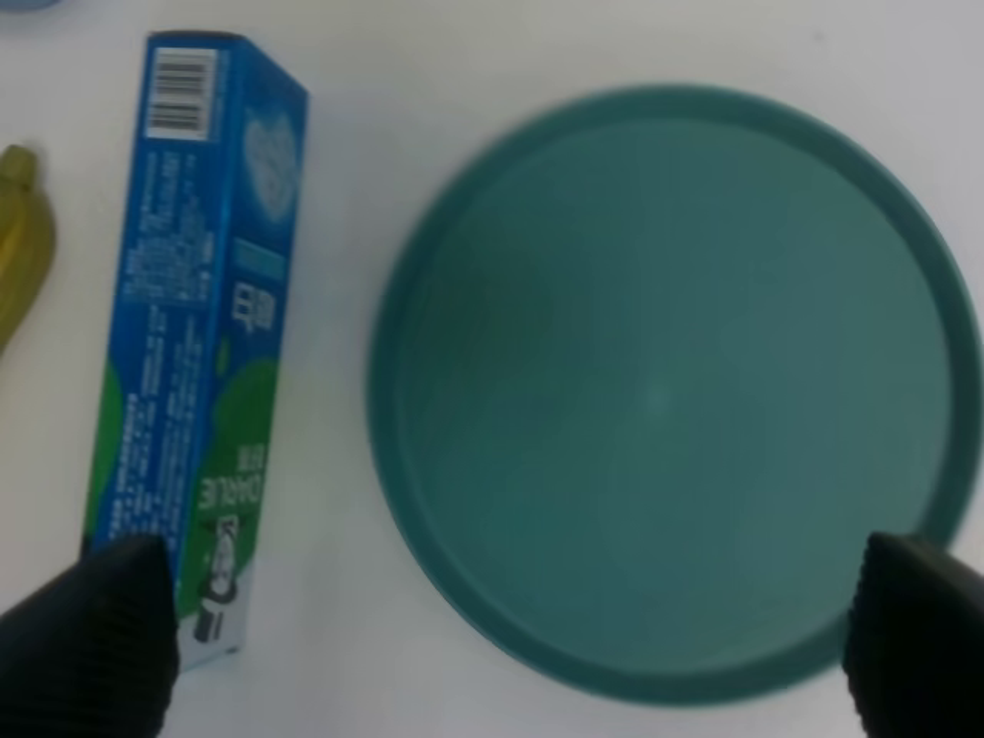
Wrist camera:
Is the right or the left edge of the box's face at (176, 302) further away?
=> The left edge
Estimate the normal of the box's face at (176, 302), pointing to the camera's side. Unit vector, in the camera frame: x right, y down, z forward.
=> x=-0.19, y=-0.07, z=-0.98
